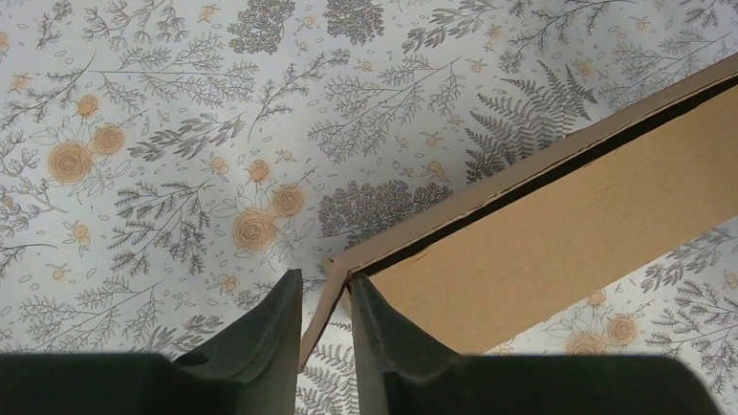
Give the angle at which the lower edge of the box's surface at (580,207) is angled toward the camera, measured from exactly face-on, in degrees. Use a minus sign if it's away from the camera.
1
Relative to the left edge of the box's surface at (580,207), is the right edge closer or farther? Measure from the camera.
Farther.
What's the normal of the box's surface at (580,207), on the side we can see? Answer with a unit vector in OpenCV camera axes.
[0.19, -0.02, -0.98]
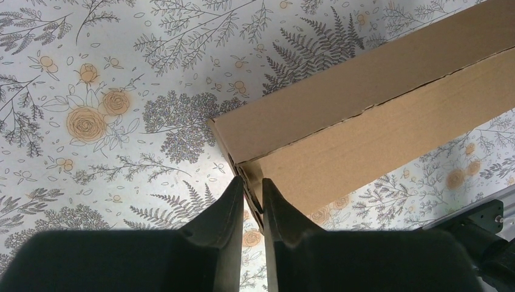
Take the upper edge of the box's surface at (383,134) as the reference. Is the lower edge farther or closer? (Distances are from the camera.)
Farther.
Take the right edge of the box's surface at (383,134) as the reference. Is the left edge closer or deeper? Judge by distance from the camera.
Closer.
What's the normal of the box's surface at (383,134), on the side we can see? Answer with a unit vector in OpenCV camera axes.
[0.27, 0.33, -0.90]
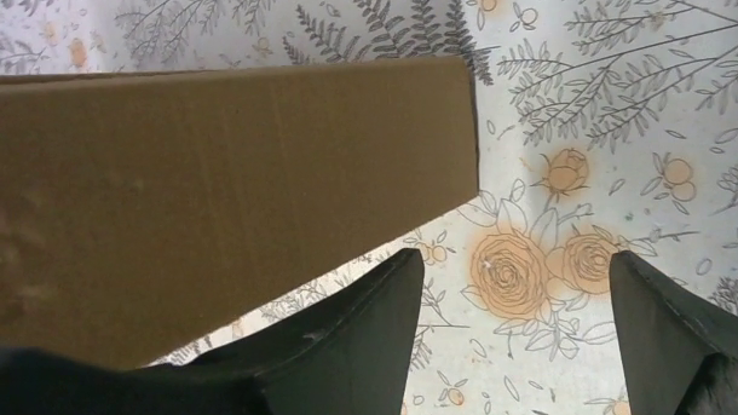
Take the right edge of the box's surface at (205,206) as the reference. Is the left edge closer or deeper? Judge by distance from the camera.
Closer.
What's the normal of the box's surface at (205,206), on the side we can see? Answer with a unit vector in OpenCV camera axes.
[0.73, 0.07, -0.68]
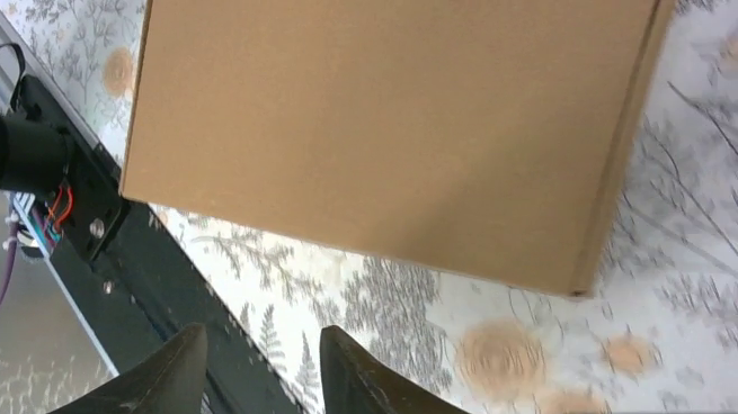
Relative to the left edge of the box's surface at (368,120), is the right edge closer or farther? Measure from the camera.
Closer.
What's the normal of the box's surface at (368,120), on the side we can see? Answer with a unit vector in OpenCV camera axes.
[-0.35, -0.06, -0.94]
